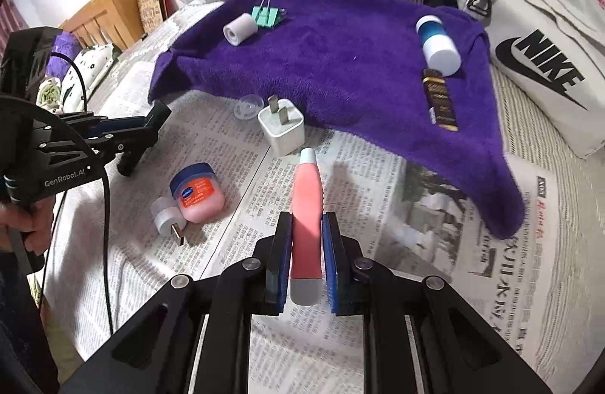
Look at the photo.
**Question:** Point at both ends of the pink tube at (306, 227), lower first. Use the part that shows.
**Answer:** (306, 306) and (307, 148)

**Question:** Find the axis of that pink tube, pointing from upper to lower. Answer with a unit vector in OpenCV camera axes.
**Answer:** x=-0.02, y=0.91, z=-0.42

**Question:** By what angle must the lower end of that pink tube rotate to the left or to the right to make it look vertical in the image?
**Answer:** 0 degrees

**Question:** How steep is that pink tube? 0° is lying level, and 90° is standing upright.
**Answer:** 4 degrees

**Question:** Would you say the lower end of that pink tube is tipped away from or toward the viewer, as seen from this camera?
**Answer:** Toward

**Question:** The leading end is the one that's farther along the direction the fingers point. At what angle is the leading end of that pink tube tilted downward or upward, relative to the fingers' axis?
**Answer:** 41 degrees up

